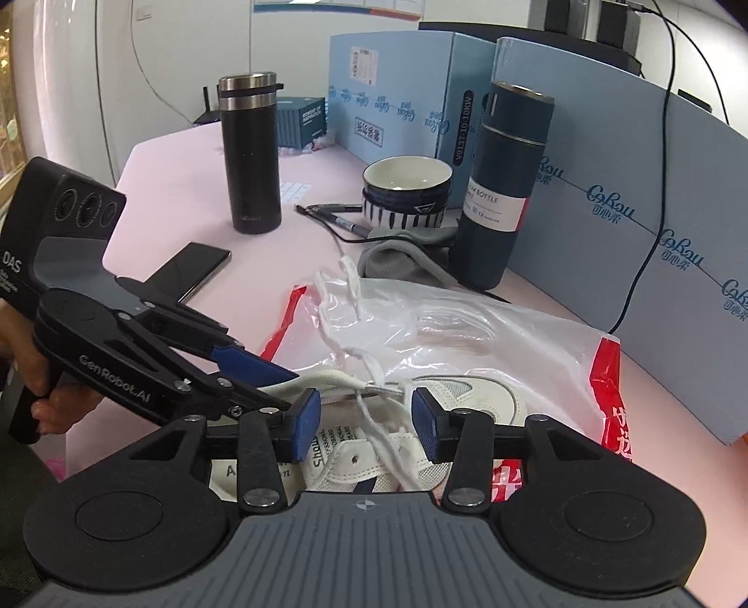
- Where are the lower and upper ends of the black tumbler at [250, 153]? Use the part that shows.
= [259, 234] and [246, 73]
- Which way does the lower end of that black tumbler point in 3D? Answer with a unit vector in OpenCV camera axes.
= [-0.07, 0.76, 0.65]
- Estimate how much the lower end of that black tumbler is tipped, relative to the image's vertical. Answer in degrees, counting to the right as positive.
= 5
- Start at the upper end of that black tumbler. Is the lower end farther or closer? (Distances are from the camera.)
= Farther
